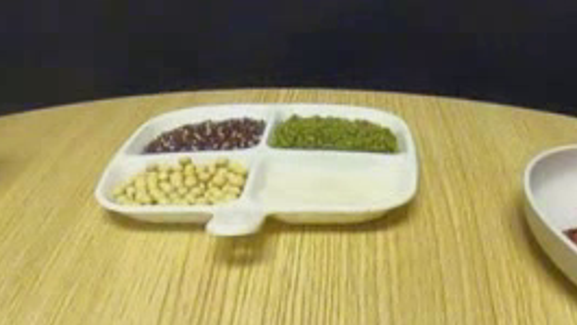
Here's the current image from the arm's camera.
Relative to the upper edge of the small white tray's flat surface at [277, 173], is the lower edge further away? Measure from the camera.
no

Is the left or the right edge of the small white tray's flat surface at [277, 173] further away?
the left edge

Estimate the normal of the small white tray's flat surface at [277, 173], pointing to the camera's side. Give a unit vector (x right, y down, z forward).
[-0.08, -0.88, -0.47]

